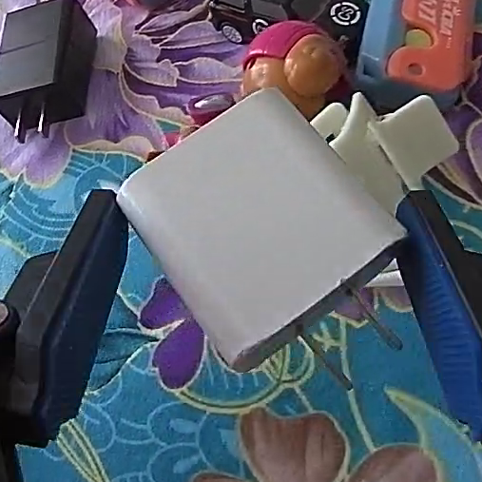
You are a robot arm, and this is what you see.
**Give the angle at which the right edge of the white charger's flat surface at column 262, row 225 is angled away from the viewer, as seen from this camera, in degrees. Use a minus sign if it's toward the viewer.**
-5

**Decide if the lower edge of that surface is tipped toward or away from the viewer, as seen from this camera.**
Toward the viewer.

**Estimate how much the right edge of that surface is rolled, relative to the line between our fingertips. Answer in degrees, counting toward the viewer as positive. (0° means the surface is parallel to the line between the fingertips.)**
5

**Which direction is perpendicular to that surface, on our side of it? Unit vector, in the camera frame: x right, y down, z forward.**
[-0.11, -0.30, -0.95]

